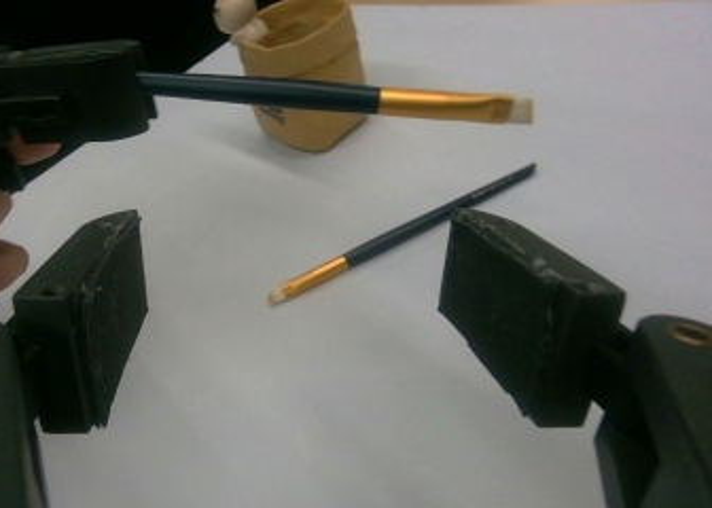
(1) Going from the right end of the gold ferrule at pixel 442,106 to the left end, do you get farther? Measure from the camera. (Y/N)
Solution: N
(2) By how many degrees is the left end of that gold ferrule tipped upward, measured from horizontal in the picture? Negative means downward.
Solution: 4
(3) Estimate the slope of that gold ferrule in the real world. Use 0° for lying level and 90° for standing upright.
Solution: 22°
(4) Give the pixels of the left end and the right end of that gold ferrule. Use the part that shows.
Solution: 379,101 and 511,110
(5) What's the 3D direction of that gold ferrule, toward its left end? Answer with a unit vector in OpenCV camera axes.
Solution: [-0.98, -0.07, -0.17]
